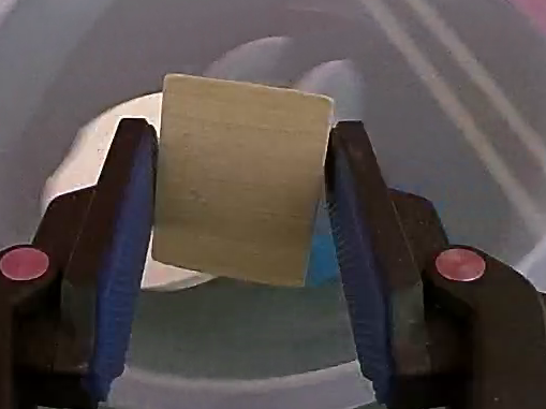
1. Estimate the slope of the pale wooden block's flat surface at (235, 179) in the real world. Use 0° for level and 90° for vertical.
56 deg
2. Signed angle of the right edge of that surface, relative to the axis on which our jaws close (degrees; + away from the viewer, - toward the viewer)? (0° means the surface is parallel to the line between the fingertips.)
-7
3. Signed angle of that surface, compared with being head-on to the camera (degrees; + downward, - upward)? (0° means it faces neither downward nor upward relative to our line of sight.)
24
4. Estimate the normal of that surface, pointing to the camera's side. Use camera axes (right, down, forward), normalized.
x=-0.07, y=0.45, z=-0.89
